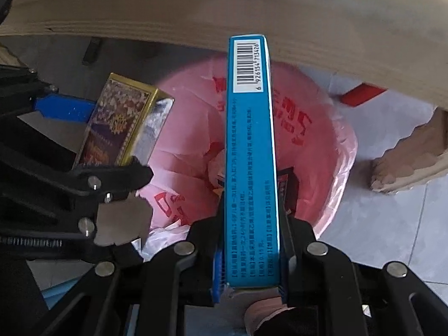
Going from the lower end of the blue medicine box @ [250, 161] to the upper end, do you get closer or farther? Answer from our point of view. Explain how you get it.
Ends: upper [246, 35]; lower [254, 287]
Axis, lower to upper (right, down, forward): [0.01, -0.95, 0.31]
Result: farther
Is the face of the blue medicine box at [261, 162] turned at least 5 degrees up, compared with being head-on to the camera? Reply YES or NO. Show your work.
Normal (right, down, forward): [-0.14, -0.31, -0.94]
Result: YES
